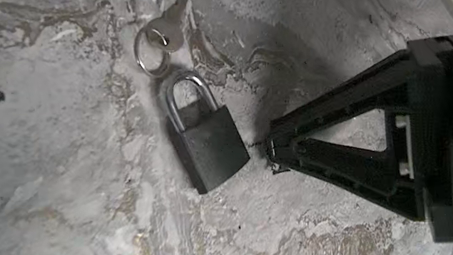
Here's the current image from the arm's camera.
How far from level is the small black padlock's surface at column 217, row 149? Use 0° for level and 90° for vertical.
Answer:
7°
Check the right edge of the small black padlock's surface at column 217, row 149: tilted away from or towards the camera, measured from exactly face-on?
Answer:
away from the camera
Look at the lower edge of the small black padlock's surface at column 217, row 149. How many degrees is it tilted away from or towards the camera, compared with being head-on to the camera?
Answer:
towards the camera by 6°
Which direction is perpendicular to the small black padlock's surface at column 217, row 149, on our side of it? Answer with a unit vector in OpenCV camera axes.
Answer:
x=0.51, y=-0.13, z=-0.85
